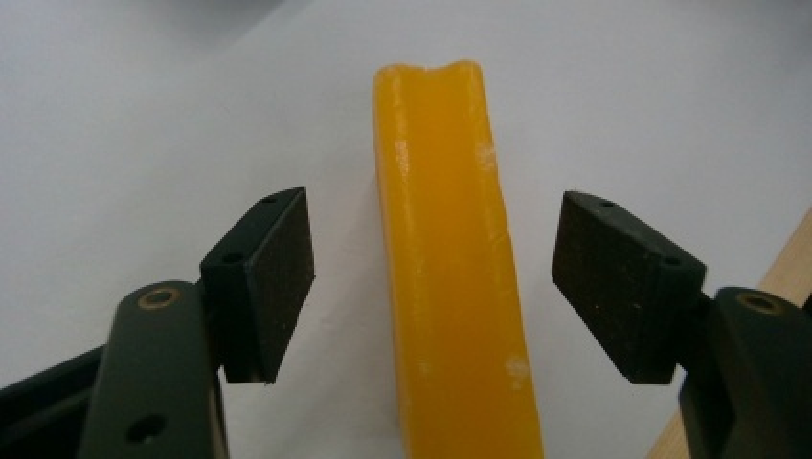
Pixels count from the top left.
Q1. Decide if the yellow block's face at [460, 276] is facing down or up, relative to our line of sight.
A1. up

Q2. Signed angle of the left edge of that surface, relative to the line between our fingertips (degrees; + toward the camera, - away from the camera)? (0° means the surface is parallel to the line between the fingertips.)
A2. 4

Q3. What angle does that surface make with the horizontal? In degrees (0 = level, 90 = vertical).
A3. 2°

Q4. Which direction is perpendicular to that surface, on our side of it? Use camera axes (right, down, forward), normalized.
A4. x=0.06, y=-0.28, z=-0.96

